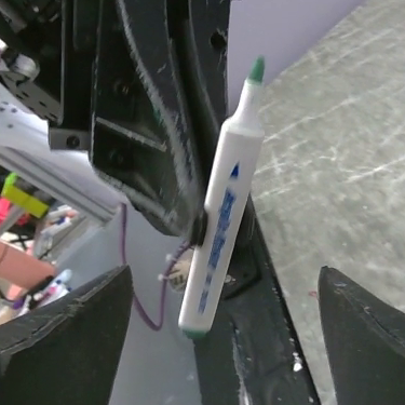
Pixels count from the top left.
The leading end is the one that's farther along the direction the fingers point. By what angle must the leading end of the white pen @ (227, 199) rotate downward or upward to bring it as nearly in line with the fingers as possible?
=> turn it downward by 70°
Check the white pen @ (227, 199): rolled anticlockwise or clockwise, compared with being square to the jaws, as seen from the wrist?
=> clockwise
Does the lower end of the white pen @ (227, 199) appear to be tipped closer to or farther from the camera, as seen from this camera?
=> farther from the camera
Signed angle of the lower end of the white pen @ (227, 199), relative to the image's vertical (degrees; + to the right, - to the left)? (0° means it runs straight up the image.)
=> -14
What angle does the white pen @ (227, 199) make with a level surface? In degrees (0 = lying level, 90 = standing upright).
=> 35°
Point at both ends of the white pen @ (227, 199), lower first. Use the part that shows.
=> (193, 338) and (262, 57)
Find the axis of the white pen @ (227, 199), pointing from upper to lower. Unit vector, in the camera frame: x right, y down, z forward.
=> (-0.18, 0.87, 0.47)
